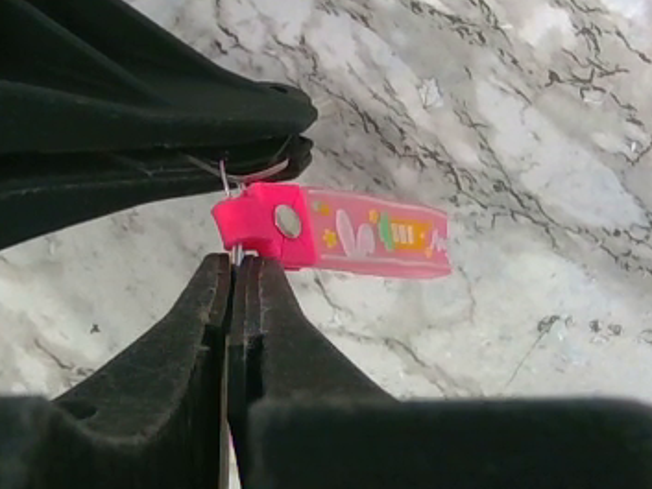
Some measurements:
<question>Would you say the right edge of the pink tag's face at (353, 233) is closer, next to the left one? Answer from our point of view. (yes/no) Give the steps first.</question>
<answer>Normal (right, down, forward): (0.79, 0.02, -0.61)
Result: no</answer>
